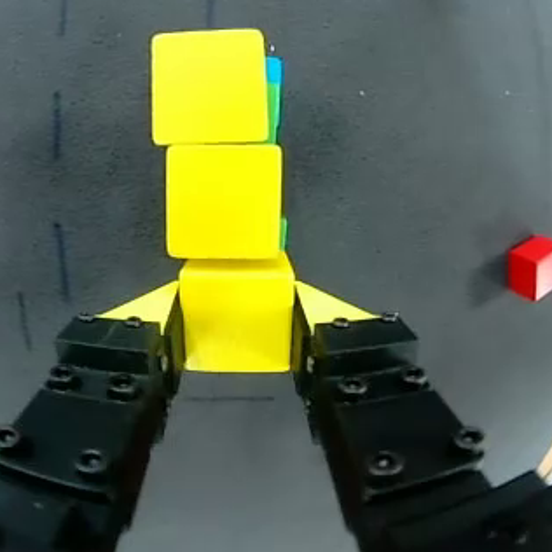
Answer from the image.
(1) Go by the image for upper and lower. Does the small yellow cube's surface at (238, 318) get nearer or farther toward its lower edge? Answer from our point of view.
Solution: Farther.
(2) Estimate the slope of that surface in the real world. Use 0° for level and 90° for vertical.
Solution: 10 degrees.
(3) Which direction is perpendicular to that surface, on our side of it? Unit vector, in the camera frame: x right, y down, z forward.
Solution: x=0.10, y=0.15, z=-0.98
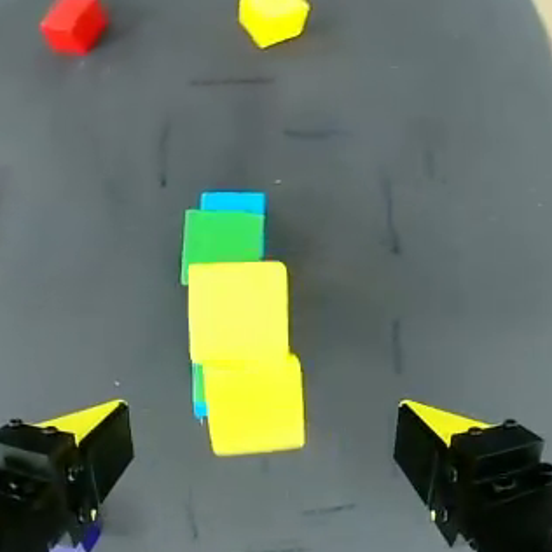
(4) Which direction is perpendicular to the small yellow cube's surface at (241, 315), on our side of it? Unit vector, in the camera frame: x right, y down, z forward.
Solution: x=0.10, y=-0.01, z=-0.99
